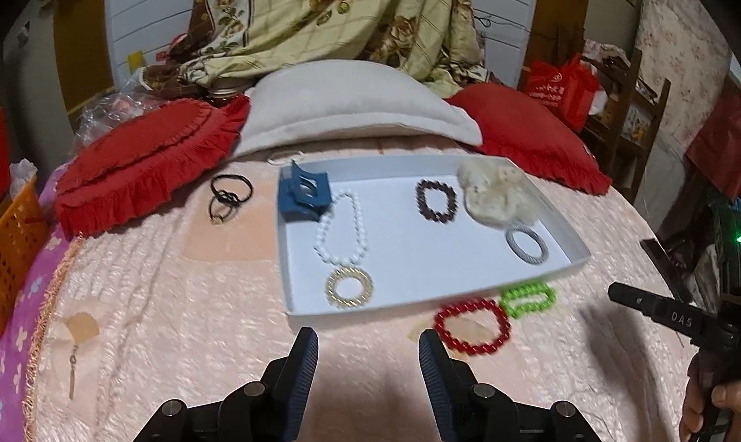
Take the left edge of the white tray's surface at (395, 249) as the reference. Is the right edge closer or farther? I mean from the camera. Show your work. Normal (right, down, forward): (0.07, -0.75, -0.66)
Result: Farther
